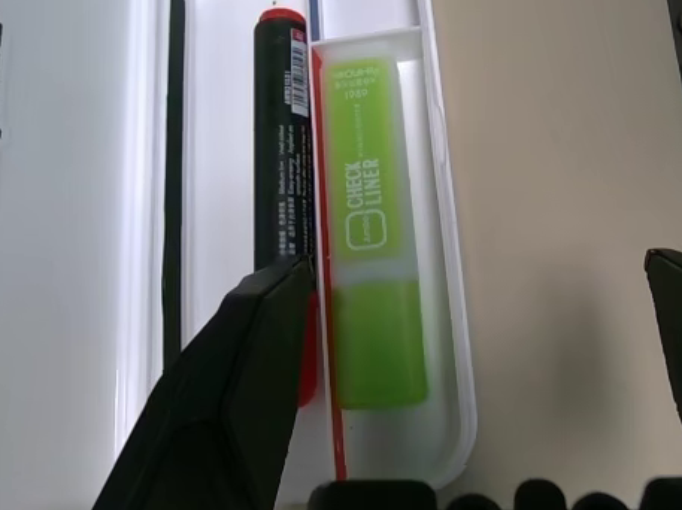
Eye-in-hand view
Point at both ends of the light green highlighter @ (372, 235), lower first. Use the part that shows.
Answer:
(383, 408) and (361, 58)
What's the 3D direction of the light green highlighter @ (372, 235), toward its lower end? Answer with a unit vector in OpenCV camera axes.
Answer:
[0.05, 0.97, -0.25]
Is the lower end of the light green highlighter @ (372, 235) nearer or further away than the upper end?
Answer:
nearer
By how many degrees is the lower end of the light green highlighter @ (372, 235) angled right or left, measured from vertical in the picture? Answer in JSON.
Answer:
{"direction": "right", "degrees": 4}
